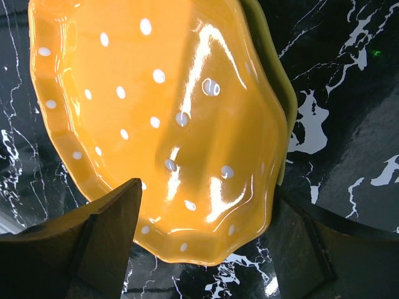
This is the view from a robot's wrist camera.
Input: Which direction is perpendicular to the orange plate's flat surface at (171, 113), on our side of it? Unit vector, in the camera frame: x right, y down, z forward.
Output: x=-0.53, y=0.38, z=-0.76
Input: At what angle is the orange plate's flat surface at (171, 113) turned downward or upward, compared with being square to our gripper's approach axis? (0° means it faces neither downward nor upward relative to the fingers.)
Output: 23 degrees up.
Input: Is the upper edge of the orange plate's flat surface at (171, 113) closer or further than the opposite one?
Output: Closer.
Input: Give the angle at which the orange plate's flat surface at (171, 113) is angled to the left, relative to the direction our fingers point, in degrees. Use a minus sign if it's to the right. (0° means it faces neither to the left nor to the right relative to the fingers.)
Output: 34
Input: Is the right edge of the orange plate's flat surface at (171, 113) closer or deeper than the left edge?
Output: Closer.
